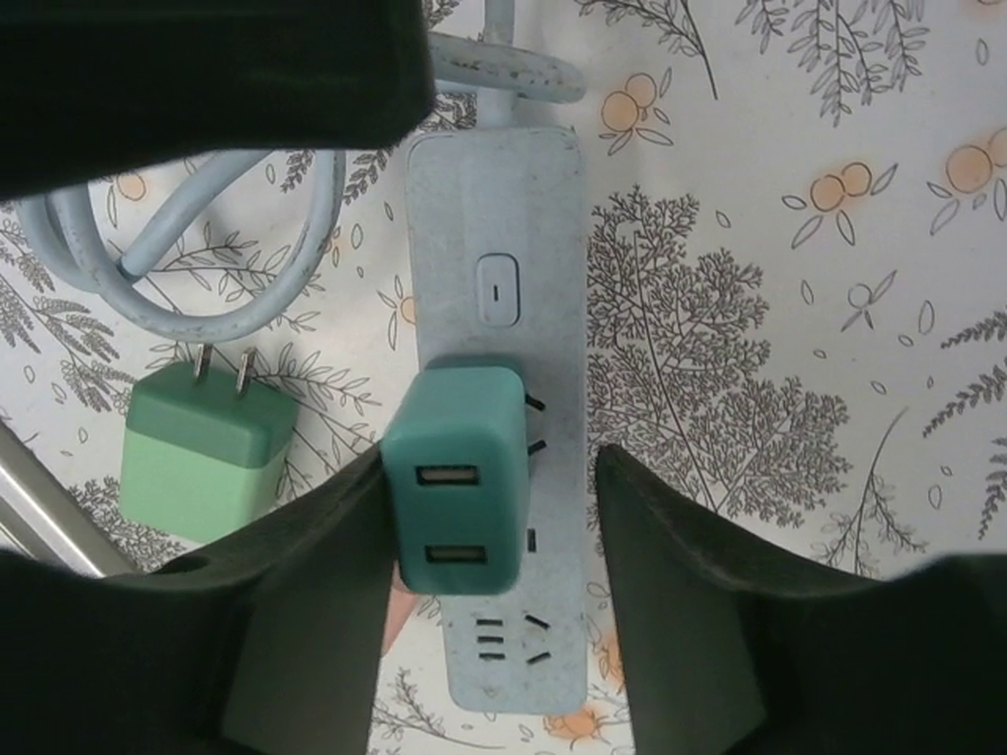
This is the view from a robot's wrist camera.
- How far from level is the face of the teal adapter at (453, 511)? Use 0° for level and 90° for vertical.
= 0°
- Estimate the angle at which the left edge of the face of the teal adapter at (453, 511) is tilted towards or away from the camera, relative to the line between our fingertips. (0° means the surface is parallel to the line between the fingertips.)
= 2° away from the camera
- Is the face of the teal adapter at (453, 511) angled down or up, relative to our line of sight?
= Down
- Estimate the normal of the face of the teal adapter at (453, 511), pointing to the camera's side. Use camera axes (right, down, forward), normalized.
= (-0.05, 0.32, -0.95)
